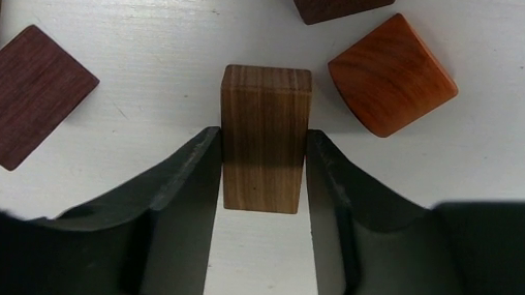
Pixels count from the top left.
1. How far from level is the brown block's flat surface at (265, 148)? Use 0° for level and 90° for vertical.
3°
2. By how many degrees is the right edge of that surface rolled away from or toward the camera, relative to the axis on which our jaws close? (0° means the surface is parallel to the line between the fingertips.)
Toward the camera by 4°
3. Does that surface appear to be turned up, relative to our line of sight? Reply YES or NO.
NO
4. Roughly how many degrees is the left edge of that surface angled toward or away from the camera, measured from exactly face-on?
Away from the camera by 7°
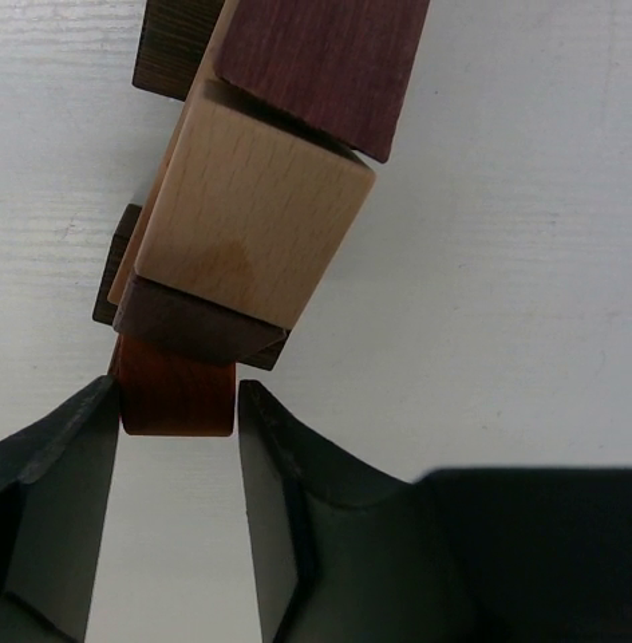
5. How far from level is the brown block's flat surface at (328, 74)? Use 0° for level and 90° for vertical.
43°
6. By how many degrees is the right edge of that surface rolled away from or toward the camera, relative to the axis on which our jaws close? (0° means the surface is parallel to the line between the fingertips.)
Away from the camera by 16°
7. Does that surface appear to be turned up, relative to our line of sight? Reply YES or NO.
YES
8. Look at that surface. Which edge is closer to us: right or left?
The left edge
